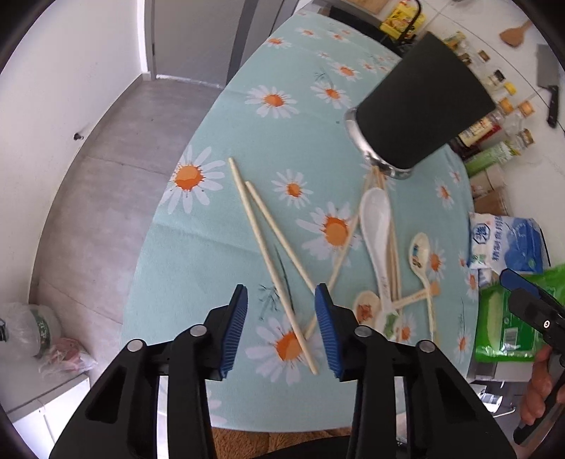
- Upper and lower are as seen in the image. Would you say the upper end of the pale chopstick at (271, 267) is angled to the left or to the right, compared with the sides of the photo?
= To the left.
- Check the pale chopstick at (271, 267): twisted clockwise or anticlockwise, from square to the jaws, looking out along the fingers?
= Anticlockwise.
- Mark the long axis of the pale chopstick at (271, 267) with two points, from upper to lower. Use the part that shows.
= (229, 157) and (316, 374)
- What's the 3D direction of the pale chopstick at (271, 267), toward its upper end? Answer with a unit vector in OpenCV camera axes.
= (-0.37, -0.91, 0.16)
